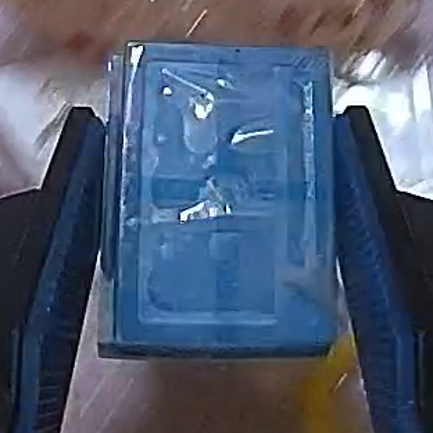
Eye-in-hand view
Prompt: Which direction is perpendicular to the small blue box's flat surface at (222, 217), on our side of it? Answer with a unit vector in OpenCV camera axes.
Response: (0.15, -0.10, -0.98)

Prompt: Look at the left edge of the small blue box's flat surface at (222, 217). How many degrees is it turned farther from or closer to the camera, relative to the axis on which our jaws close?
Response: Closer by 8°

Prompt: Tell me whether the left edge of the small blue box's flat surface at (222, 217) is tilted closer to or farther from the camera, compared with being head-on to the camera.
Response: Closer

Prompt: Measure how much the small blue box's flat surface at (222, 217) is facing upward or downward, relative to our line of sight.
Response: Up by 6°

